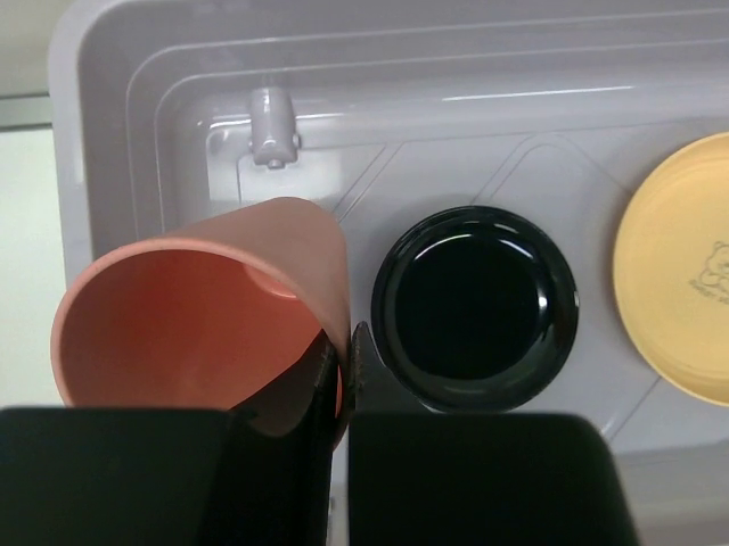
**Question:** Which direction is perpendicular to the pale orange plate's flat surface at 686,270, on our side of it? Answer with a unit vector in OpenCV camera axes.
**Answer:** x=0.06, y=0.00, z=-1.00

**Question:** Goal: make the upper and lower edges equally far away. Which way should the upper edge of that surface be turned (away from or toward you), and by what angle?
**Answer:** 0°

